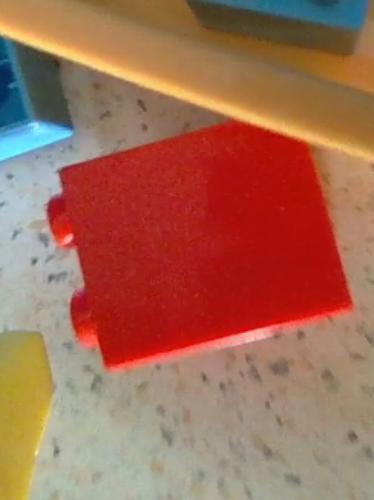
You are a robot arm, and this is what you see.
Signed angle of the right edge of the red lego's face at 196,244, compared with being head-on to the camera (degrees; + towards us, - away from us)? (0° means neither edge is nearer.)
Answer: 7
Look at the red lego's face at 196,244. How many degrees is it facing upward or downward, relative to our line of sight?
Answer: downward by 4°
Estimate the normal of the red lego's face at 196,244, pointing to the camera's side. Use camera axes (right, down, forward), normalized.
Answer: (-0.13, 0.07, -0.99)
